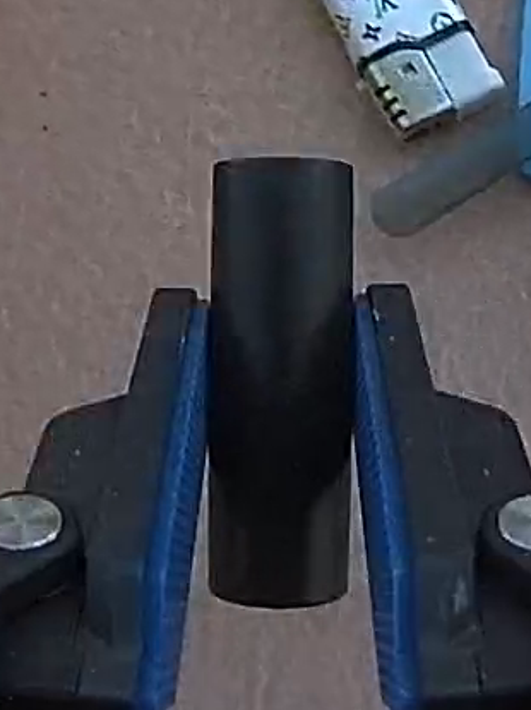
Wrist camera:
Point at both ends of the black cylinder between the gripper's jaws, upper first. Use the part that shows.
(x=273, y=158) and (x=285, y=608)

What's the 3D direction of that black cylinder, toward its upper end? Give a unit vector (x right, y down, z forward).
(-0.03, -0.99, -0.16)

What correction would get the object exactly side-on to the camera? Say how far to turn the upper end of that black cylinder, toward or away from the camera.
turn it away from the camera by 11°

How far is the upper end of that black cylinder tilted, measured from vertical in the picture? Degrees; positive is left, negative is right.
1

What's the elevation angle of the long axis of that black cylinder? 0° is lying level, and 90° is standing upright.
12°

